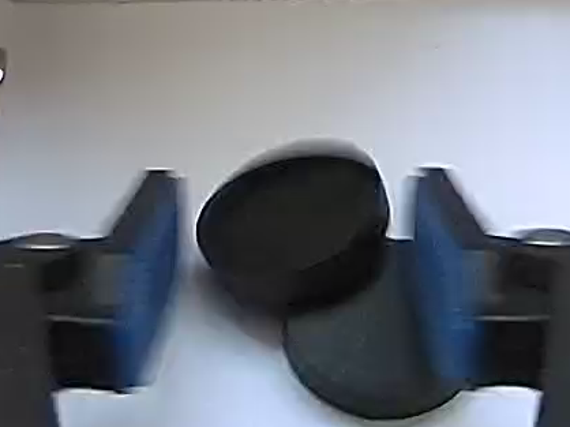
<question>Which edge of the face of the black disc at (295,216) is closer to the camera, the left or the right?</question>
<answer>Right.</answer>
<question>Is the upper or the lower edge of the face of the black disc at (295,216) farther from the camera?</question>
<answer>Upper.</answer>
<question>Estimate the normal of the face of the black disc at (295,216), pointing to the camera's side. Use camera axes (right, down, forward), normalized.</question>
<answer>x=-0.12, y=-0.69, z=-0.71</answer>
